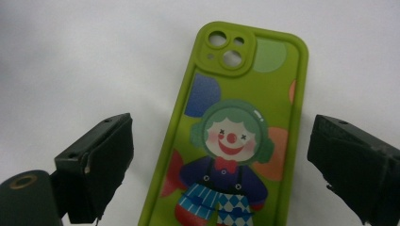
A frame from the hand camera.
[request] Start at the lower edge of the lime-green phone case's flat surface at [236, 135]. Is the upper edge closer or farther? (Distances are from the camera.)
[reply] farther
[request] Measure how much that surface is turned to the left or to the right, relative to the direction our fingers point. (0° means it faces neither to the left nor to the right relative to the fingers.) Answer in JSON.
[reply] {"direction": "left", "degrees": 5}
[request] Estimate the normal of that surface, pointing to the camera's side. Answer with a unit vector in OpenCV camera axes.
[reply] [-0.06, -0.27, -0.96]
